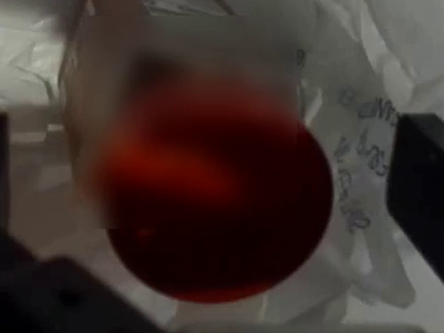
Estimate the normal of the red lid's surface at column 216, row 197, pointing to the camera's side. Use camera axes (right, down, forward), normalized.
x=0.21, y=0.43, z=-0.88
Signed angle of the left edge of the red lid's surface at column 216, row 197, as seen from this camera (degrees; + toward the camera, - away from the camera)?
13
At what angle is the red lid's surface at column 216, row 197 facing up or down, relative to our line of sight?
Down by 28°.
